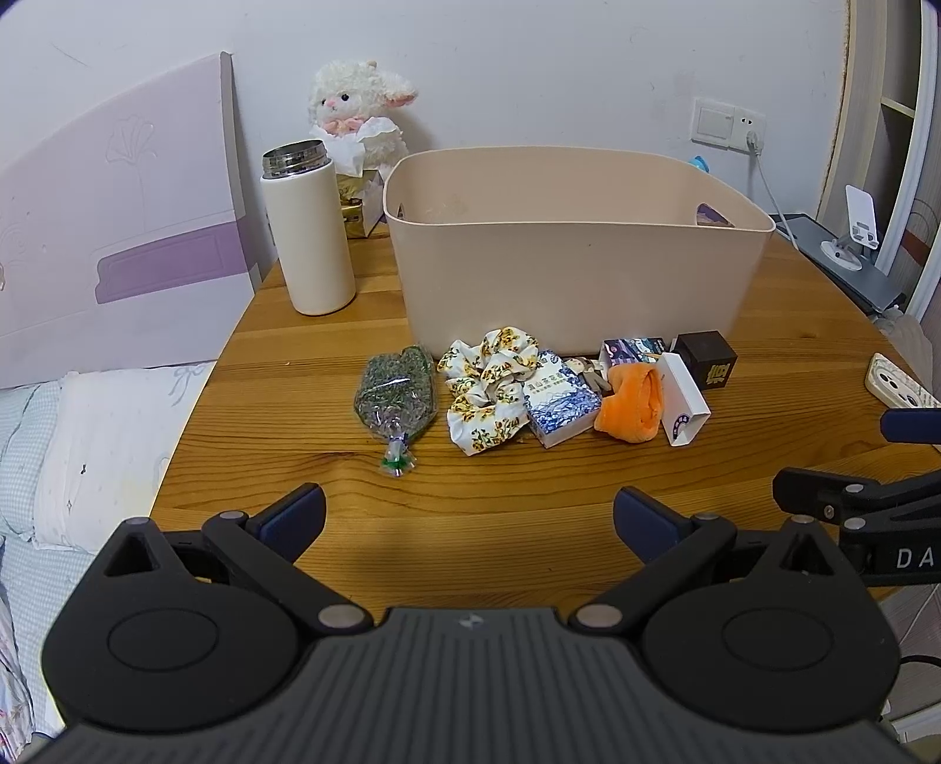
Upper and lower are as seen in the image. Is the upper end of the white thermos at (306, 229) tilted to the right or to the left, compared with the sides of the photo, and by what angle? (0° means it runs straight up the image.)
11° left
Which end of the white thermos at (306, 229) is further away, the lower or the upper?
lower
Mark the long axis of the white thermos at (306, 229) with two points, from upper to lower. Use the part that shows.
(292, 142) and (324, 315)
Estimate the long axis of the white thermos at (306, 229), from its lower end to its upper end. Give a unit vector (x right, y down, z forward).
[0.00, -0.73, -0.68]
